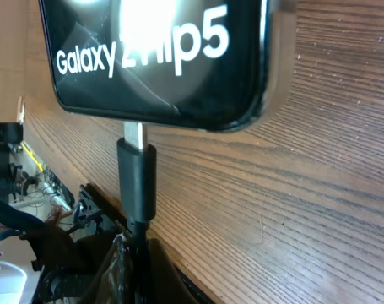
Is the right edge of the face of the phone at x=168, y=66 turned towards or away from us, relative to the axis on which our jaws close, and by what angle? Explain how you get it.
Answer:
Normal (right, down, forward): [-0.58, 0.26, -0.77]
Line between the fingertips: [0.99, 0.01, 0.16]
Result: 44° towards.
